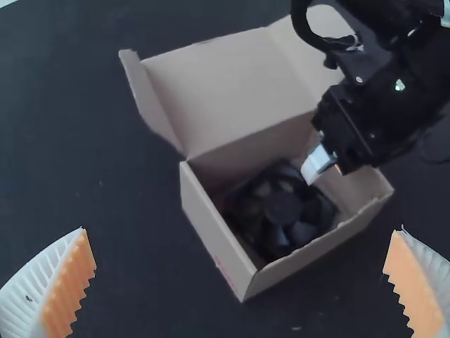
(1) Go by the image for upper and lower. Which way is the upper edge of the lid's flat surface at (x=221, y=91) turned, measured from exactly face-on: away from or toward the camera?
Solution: Away
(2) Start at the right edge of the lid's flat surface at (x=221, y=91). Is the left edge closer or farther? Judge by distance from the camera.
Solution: Closer
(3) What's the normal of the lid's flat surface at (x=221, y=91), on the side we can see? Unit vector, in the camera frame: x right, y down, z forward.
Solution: [0.21, -0.41, -0.89]
